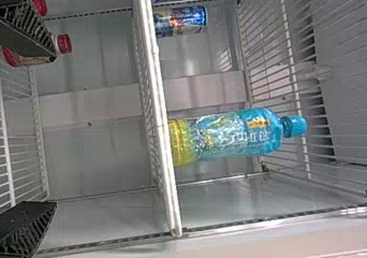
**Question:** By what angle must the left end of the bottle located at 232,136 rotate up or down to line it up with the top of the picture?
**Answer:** Turn it up by 9 deg.

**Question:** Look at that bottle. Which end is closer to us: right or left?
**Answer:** Left.

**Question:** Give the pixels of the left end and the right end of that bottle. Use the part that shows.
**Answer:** 171,145 and 306,125

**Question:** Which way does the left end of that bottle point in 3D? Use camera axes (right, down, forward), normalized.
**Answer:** x=-0.96, y=0.14, z=-0.22

